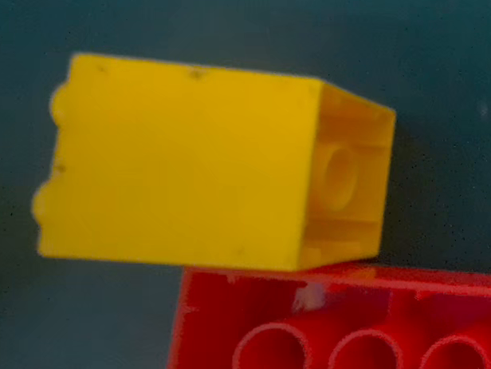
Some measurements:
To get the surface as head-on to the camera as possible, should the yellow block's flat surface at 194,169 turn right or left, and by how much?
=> turn it 34 degrees right
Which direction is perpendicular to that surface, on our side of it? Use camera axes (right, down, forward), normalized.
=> (-0.51, -0.04, -0.86)
